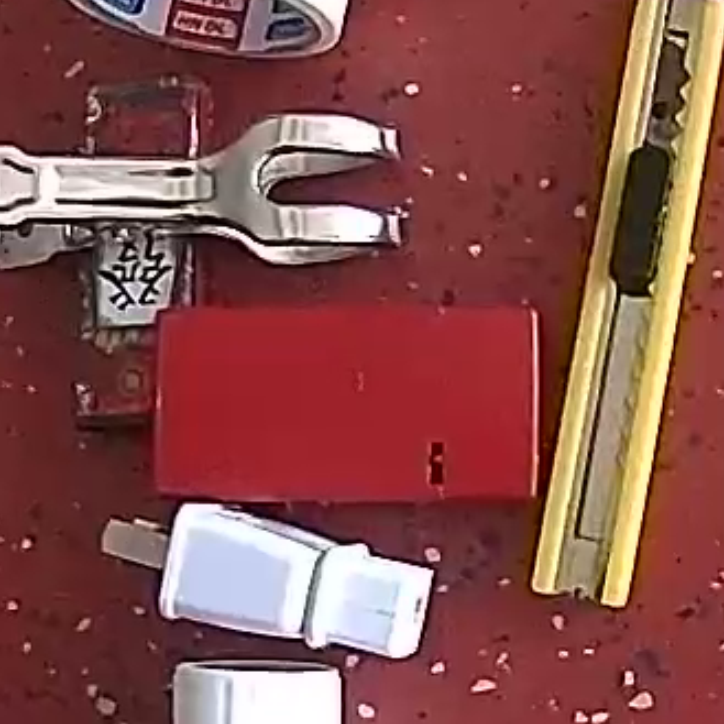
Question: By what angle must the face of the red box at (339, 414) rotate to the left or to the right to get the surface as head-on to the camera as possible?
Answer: turn it right by 8 deg

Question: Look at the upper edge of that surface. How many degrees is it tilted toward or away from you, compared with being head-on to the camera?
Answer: away by 3 deg

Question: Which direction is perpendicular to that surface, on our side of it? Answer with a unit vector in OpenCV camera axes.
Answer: [-0.13, -0.09, -0.99]

